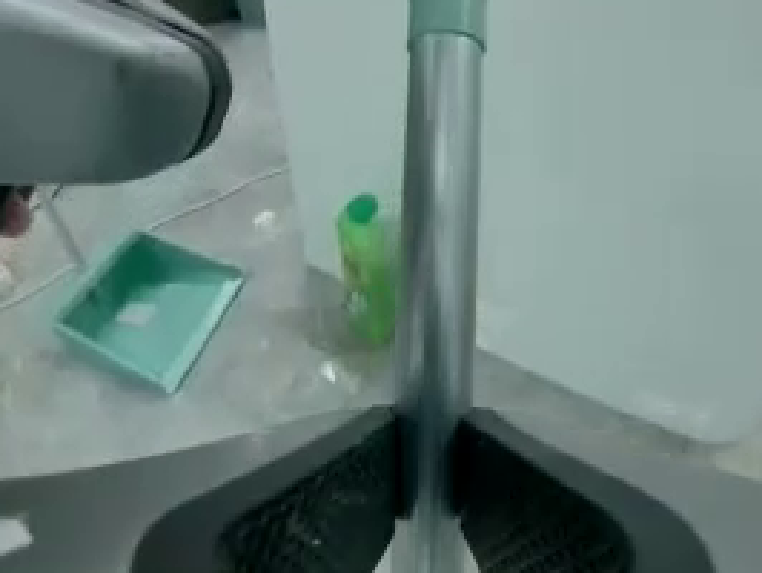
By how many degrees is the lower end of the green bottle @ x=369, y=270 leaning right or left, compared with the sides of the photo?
6 degrees right
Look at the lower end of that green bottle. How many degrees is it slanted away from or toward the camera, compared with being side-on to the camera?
32 degrees away from the camera
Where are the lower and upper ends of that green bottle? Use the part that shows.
x=378, y=345 and x=361, y=196
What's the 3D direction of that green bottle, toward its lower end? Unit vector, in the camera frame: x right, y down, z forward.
(0.08, 0.83, 0.55)
